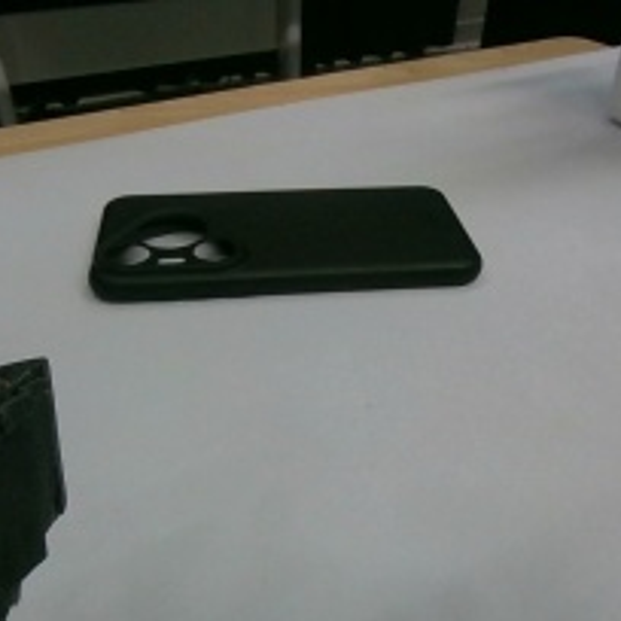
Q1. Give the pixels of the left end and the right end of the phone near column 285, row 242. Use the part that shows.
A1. column 86, row 252 and column 479, row 233

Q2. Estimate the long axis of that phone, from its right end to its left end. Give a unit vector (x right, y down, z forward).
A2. x=-0.99, y=0.06, z=-0.13

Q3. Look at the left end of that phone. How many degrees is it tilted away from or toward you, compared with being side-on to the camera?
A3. Toward by 6°.

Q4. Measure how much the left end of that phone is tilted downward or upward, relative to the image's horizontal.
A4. Down by 3°.

